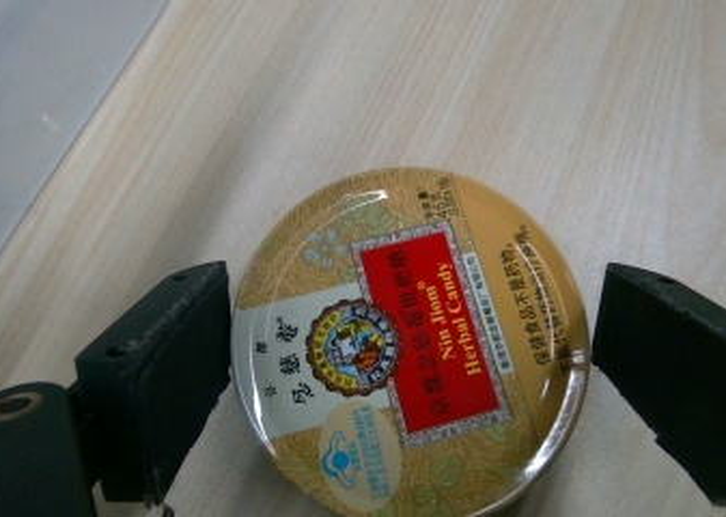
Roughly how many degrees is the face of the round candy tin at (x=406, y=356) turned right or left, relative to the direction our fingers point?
1° right
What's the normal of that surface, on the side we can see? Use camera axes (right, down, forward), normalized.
(0.00, -0.24, -0.97)
